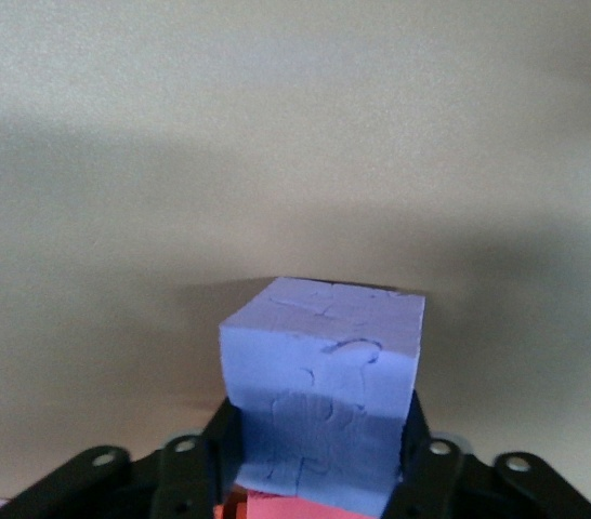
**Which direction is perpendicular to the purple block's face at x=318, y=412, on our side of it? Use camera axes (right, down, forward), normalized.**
[-0.28, 0.29, -0.92]

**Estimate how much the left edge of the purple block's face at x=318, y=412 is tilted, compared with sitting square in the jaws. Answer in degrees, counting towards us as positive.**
-9

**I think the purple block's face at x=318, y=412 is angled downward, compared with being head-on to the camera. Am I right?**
Yes.

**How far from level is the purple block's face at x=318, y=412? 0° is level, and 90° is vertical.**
19°.

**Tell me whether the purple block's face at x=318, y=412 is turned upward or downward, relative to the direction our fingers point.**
Down.

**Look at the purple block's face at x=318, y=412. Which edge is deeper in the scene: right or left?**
Left.

